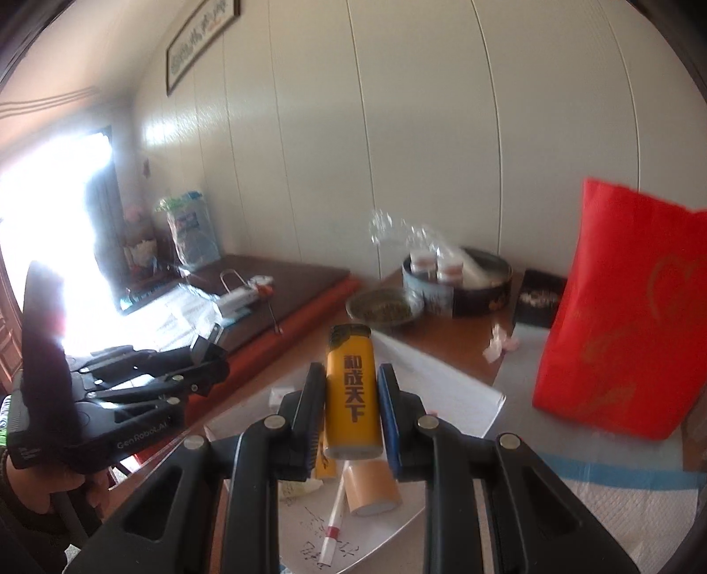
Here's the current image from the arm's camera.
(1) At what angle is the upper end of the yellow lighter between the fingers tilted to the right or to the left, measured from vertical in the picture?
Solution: Left by 2°.
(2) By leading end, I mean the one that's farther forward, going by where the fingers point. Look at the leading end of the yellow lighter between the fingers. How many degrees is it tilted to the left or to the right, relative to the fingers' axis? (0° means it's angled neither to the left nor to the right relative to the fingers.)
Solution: Left by 2°.
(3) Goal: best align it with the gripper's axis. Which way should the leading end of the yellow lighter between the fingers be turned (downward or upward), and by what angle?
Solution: Turn it down by 29°.
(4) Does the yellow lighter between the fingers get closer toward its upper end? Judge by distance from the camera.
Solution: Nope.
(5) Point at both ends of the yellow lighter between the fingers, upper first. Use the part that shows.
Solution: x=348, y=324 and x=354, y=459
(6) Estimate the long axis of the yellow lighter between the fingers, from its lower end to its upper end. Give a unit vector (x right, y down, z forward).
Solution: [-0.04, -0.66, 0.75]
